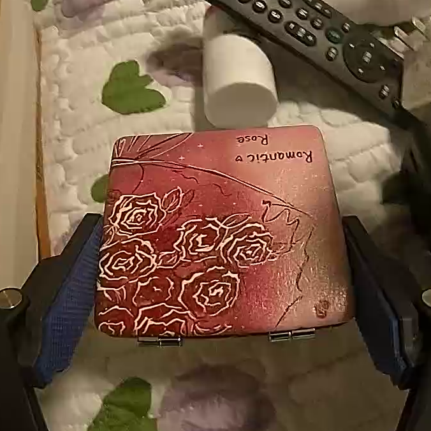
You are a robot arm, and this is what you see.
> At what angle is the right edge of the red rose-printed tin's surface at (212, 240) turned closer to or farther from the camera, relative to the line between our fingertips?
4° closer
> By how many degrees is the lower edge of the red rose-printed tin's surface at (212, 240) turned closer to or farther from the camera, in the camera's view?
22° closer
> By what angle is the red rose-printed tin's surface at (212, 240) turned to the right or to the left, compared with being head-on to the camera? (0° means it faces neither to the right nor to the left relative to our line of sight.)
4° left
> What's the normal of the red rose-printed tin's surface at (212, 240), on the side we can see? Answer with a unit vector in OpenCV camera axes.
[-0.06, -0.43, -0.90]
